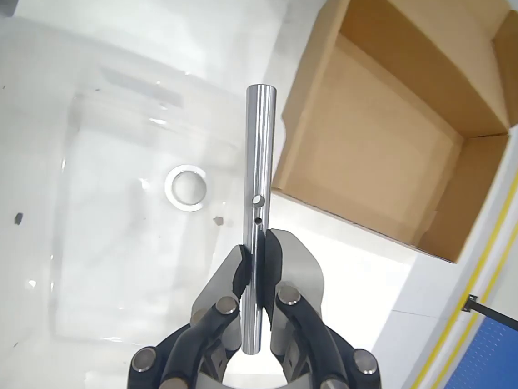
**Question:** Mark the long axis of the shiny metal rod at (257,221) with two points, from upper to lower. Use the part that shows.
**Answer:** (261,84) and (252,355)

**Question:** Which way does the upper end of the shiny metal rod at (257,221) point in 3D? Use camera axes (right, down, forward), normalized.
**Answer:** (0.04, -1.00, -0.06)

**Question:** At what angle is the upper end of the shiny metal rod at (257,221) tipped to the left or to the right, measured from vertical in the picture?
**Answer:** right by 2°

